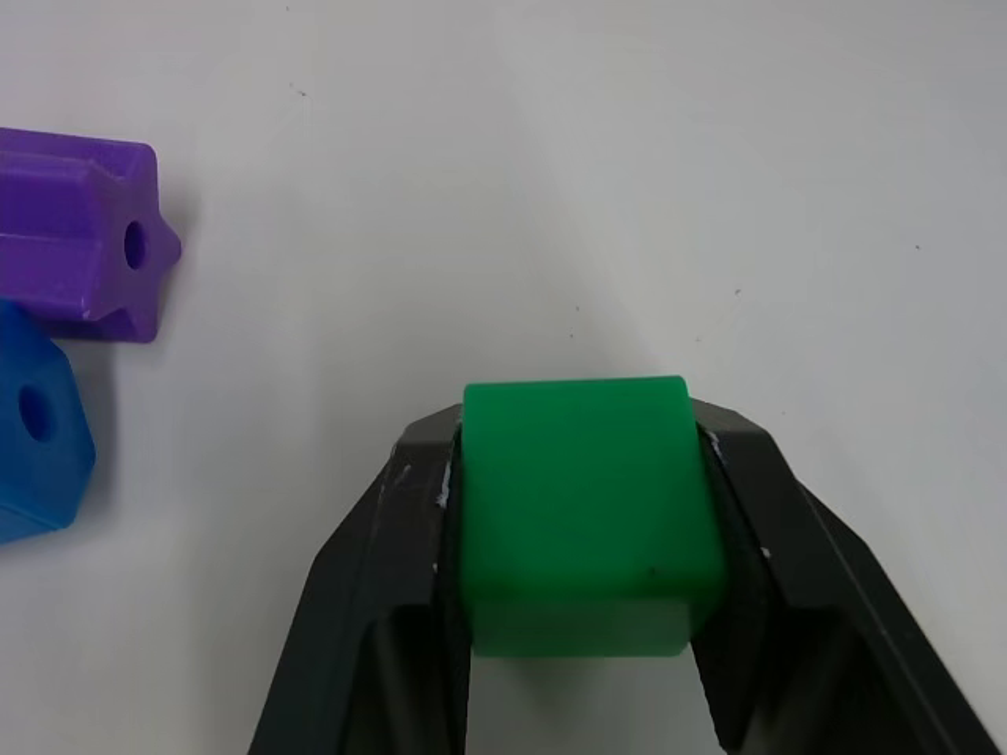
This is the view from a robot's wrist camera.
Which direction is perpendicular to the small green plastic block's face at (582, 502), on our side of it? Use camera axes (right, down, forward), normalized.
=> [-0.07, -0.55, -0.83]
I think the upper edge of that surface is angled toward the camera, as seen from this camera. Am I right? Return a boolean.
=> False
